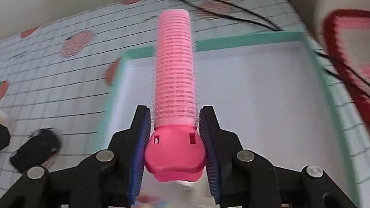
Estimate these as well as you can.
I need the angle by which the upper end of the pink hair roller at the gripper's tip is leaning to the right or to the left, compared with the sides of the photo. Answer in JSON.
{"direction": "left", "degrees": 1}
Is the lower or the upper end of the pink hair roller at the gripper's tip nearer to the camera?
The lower end
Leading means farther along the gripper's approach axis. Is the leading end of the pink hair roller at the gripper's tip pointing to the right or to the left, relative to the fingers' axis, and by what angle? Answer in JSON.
{"direction": "none", "degrees": 0}
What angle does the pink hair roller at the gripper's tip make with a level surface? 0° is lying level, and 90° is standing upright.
8 degrees
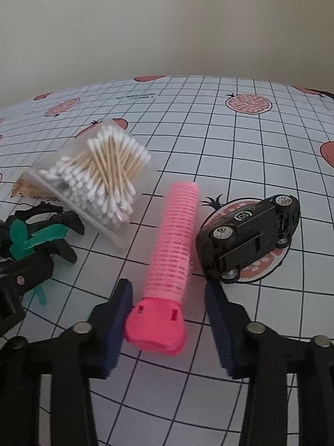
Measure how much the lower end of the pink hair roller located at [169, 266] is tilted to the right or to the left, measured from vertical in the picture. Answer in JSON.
{"direction": "left", "degrees": 12}
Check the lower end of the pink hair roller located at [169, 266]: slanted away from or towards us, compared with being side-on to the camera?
Towards
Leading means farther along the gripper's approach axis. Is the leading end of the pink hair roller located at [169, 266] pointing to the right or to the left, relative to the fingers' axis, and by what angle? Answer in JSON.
{"direction": "right", "degrees": 12}
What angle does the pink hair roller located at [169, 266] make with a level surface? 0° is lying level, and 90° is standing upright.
8 degrees
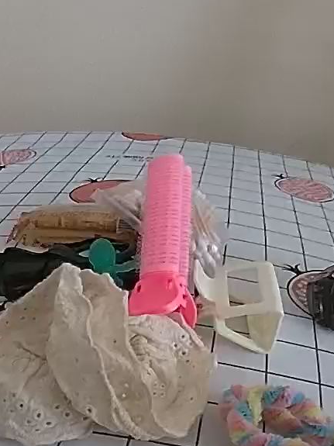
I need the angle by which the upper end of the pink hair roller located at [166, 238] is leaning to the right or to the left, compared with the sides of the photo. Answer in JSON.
{"direction": "right", "degrees": 6}
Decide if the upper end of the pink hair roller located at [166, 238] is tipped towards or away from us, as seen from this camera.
Away
